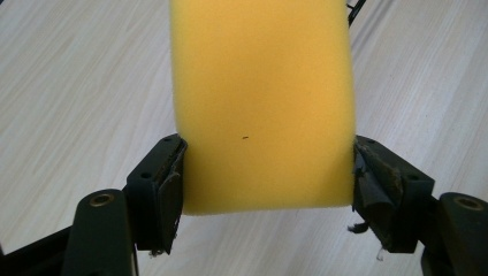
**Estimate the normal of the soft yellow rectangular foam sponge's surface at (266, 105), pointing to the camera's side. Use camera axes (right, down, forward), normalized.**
(-0.05, -0.01, -1.00)

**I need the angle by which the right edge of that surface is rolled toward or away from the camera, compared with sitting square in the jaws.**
3 deg toward

